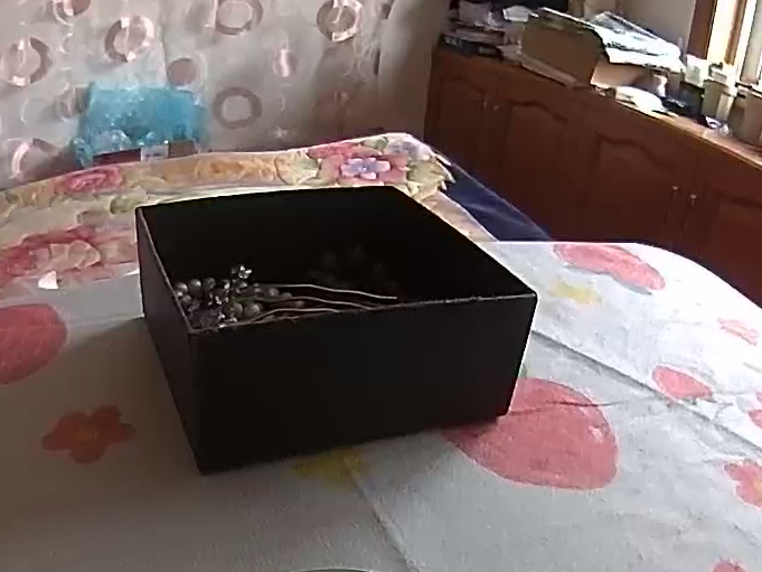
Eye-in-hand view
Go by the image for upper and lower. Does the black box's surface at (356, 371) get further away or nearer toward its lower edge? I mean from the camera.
Further away.
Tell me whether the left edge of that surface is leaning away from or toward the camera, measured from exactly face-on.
Toward the camera.
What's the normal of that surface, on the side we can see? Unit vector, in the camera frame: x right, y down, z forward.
[0.41, 0.44, -0.80]
